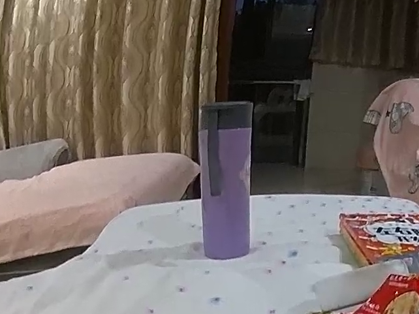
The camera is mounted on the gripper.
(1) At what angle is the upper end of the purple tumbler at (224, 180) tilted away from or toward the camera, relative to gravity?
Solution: 1° toward the camera
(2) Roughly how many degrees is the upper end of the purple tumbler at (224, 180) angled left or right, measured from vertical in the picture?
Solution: 1° left
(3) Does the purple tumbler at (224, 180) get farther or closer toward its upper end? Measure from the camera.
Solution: closer
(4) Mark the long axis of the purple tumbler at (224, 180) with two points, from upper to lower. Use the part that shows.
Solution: (225, 102) and (228, 258)
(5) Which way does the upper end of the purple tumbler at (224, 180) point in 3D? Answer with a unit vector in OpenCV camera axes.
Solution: x=-0.05, y=-0.98, z=-0.18
